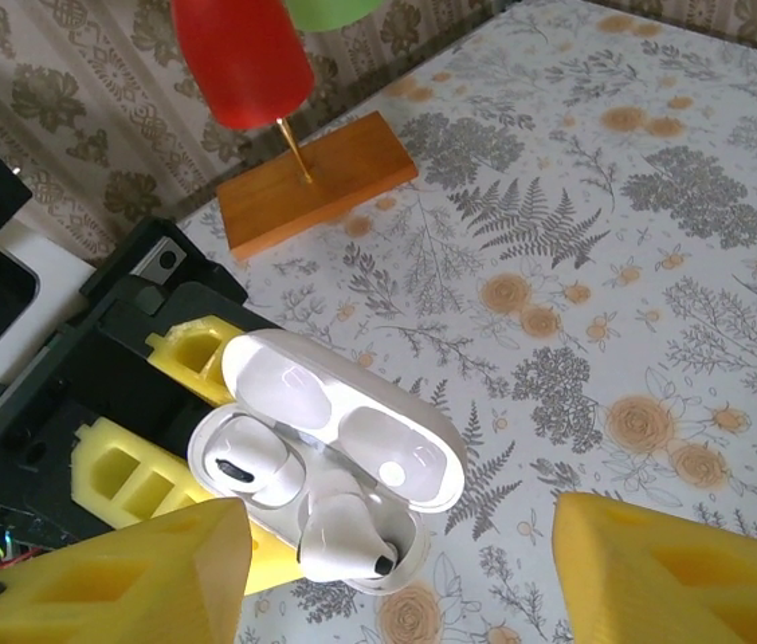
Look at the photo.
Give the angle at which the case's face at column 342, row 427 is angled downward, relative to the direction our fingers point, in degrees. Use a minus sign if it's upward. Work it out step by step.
Normal (right, down, forward): x=-0.44, y=0.31, z=-0.84
Fingers: x=0.02, y=-0.42, z=0.91
Result: -6
